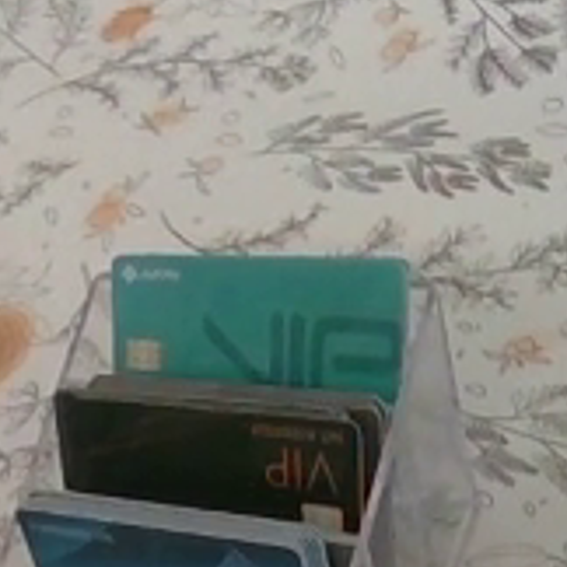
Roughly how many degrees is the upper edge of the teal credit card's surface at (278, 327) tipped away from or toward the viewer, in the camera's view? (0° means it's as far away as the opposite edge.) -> away by 2°
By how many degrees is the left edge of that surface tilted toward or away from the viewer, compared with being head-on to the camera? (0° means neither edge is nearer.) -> away by 30°
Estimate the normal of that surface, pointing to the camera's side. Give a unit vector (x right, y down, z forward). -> x=-0.49, y=-0.05, z=-0.87
